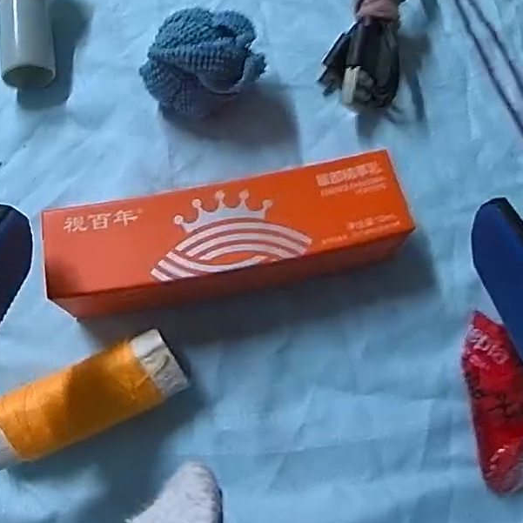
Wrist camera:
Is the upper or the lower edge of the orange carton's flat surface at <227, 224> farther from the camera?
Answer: The upper edge.
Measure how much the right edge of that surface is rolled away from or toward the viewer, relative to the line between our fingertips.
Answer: 0 deg.
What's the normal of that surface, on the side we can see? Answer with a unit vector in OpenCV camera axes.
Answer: x=0.04, y=-0.27, z=-0.96
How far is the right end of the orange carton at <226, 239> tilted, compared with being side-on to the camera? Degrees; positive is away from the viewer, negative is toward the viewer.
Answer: 3
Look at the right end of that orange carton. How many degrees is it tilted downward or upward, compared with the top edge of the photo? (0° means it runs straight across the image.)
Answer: Upward by 10 deg.
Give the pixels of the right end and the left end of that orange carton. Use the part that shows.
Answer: <410, 198> and <41, 266>
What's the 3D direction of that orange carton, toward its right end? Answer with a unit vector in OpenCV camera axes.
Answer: x=0.97, y=-0.20, z=0.10
